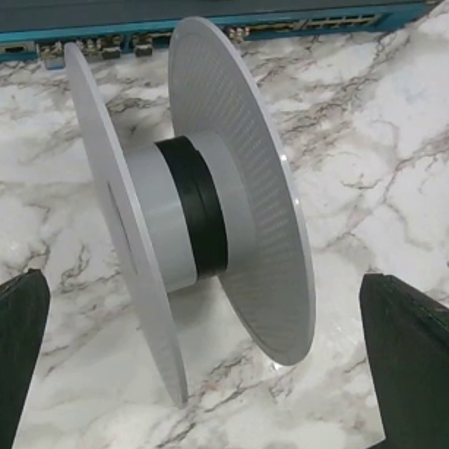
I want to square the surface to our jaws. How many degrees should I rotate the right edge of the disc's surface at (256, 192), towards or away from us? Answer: turn it away from us by 67 deg
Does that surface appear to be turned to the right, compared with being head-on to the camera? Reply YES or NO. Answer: NO
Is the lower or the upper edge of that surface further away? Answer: the lower edge
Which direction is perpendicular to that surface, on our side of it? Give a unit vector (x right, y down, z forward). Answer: (-0.92, 0.28, -0.27)
